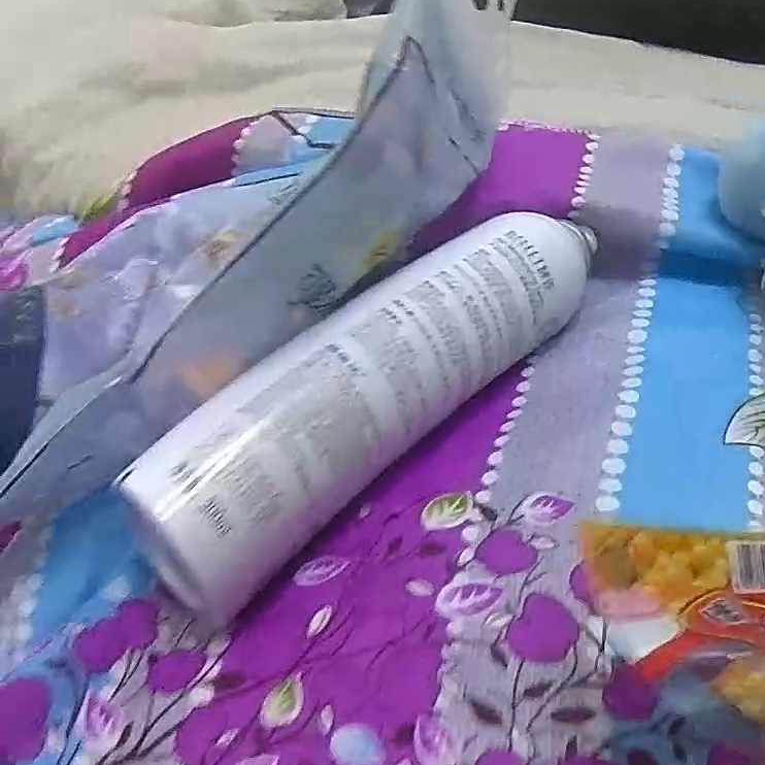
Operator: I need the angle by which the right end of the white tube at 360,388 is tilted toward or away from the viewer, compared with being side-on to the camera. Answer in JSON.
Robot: {"direction": "away", "degrees": 33}
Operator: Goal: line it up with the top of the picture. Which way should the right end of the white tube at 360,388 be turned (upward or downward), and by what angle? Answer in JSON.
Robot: {"turn": "down", "degrees": 39}
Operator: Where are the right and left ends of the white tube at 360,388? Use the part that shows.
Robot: 587,228 and 160,578
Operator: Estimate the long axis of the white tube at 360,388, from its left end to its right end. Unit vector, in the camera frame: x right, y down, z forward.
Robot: [0.69, -0.52, 0.50]
